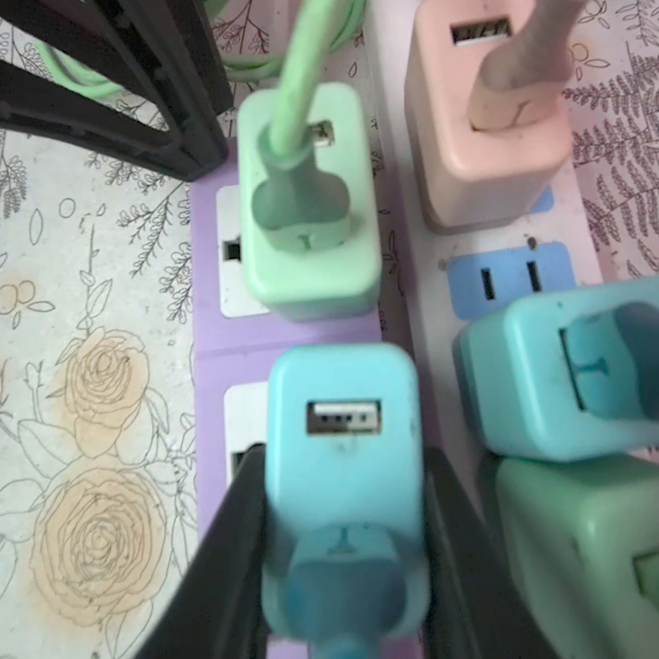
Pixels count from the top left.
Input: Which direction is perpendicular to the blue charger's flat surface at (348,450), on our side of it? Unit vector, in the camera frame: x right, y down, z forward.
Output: [-0.07, -0.02, -1.00]
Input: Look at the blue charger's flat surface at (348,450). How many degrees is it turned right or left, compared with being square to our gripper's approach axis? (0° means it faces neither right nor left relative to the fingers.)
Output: left by 4 deg
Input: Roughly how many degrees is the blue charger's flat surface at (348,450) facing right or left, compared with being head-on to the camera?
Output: left by 2 deg
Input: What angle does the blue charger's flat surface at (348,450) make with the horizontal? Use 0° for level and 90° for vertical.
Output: 3 deg
